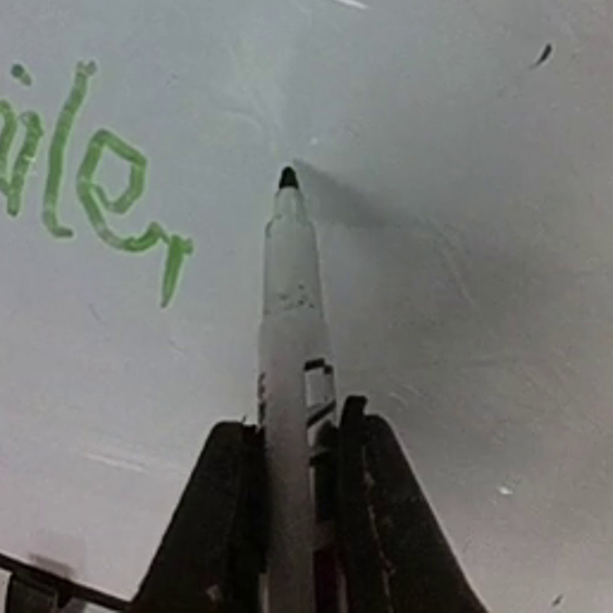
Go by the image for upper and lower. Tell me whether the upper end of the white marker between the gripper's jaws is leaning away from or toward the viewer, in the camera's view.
away from the viewer
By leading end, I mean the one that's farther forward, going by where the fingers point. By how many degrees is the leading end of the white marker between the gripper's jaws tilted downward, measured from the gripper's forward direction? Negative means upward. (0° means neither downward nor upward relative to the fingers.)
6
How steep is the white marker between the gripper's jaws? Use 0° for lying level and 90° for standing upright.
26°
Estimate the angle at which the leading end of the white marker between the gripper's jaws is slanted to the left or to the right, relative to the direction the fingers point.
to the left by 1°
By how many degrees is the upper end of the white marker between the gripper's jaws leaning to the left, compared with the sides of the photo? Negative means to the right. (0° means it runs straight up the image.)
2
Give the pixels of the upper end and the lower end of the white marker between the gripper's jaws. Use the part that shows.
(x=289, y=168) and (x=305, y=612)
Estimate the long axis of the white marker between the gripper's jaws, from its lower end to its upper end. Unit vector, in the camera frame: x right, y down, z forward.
[-0.03, -0.62, 0.78]
